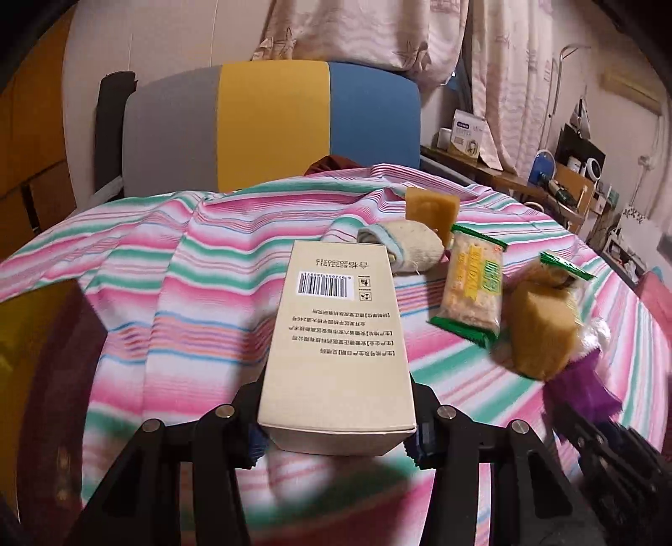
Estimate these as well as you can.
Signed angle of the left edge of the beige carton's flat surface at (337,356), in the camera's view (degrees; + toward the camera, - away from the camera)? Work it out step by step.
Normal (right, down, forward): [0.09, -0.75, -0.65]
Result: 6
